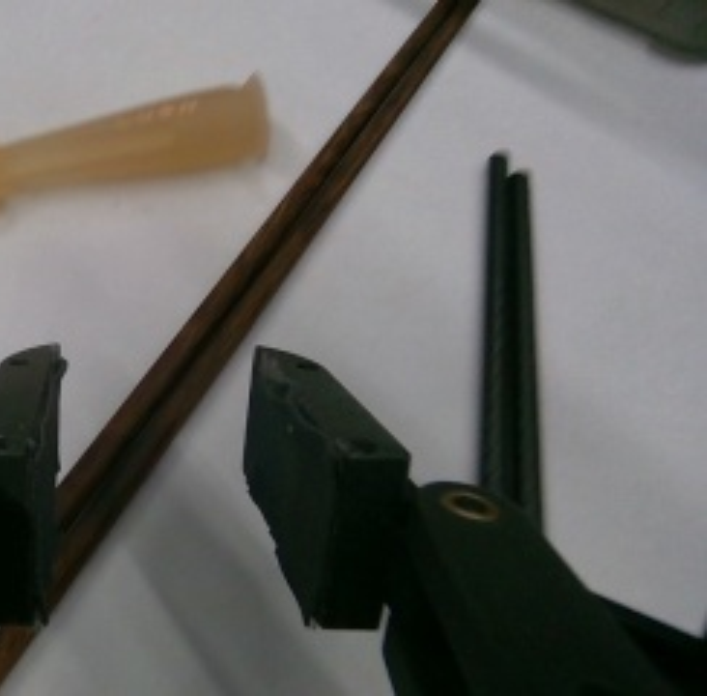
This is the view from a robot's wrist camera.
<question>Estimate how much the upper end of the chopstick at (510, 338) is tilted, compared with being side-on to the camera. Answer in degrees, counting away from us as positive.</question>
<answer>32</answer>
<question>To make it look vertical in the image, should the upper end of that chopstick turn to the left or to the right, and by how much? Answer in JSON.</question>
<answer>{"turn": "none", "degrees": 0}</answer>
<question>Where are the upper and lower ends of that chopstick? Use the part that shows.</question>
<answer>(510, 152) and (510, 523)</answer>
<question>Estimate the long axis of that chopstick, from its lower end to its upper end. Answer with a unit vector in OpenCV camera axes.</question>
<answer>[0.09, -0.88, 0.47]</answer>
